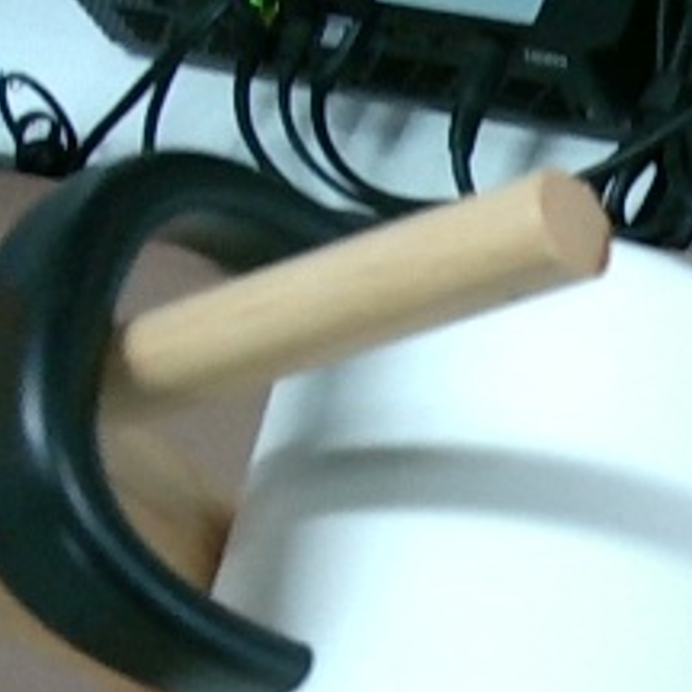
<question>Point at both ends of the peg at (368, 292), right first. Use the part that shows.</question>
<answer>(602, 208) and (107, 385)</answer>
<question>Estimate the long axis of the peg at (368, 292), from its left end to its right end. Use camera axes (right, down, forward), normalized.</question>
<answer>[0.71, -0.30, -0.64]</answer>
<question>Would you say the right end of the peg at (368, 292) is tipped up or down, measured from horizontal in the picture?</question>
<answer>up</answer>
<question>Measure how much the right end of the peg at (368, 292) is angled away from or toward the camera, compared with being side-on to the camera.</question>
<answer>39 deg toward</answer>
